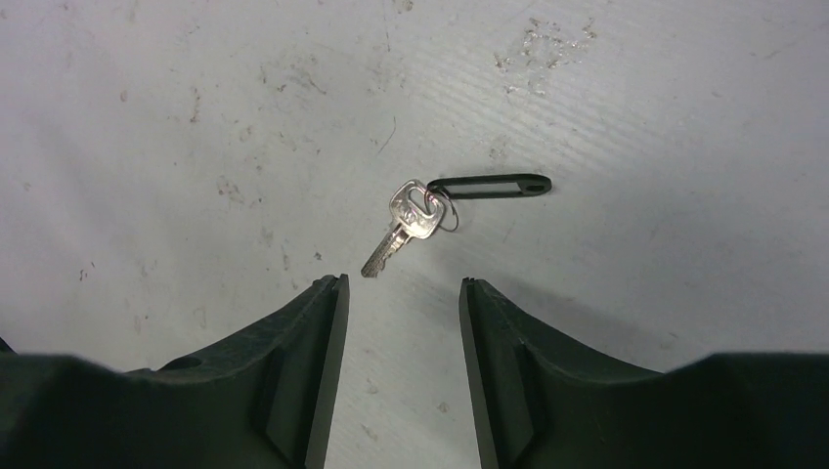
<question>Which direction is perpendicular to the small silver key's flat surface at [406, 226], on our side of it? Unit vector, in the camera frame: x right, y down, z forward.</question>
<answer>[-0.40, 0.10, -0.91]</answer>
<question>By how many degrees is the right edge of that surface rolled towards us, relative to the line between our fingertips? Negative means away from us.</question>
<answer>24</answer>
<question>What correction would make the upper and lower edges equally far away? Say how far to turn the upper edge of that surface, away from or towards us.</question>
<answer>turn it 5° away from us</answer>
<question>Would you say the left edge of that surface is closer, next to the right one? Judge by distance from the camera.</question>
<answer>no</answer>
